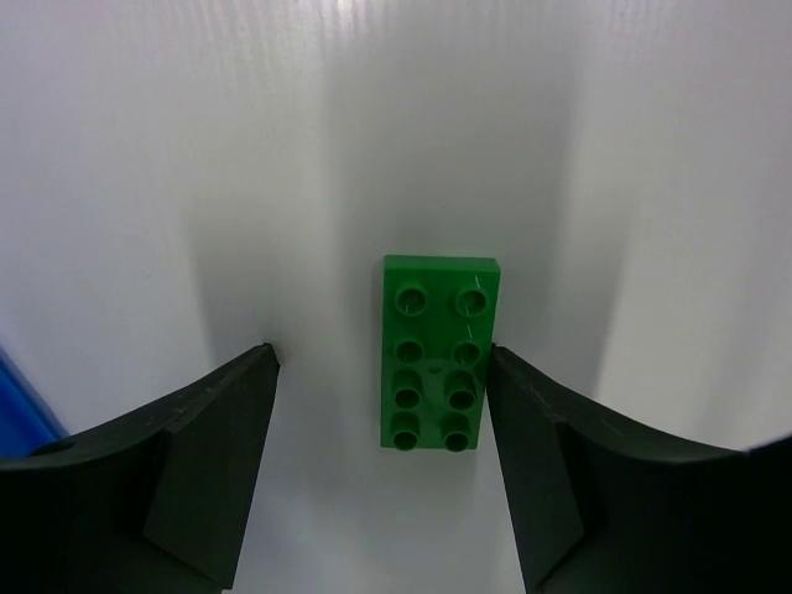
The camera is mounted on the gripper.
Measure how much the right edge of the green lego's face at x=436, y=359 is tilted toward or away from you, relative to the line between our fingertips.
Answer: toward by 1 degree
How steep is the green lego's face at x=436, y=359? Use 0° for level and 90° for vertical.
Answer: 1 degree
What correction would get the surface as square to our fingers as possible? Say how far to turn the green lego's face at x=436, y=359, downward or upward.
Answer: turn it down by 25 degrees
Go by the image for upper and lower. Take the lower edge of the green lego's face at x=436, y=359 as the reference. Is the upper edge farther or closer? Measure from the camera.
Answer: closer
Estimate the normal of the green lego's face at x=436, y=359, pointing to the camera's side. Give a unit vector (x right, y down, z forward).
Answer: x=-0.01, y=0.42, z=-0.91
